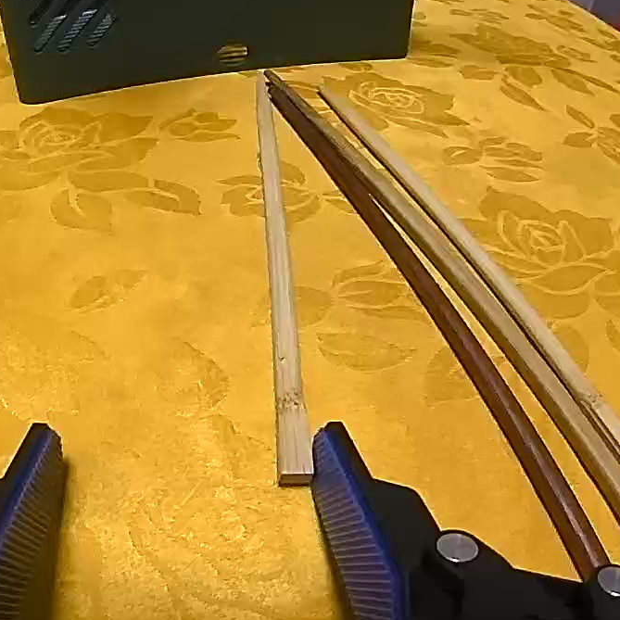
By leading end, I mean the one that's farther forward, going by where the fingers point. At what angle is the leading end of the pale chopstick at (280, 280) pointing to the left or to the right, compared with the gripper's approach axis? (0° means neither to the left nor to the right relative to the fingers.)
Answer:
Right by 5°.
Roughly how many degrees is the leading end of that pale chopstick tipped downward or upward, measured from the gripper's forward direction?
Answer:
Up by 31°.
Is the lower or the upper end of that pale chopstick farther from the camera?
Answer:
Upper.
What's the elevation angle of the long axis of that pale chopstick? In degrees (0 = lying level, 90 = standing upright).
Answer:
1°.
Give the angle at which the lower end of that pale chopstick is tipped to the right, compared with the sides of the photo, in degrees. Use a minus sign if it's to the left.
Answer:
5
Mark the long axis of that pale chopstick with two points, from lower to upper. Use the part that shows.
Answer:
(292, 485) and (259, 76)
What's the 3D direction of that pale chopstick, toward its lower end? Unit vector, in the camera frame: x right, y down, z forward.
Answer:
[0.09, 0.74, -0.67]
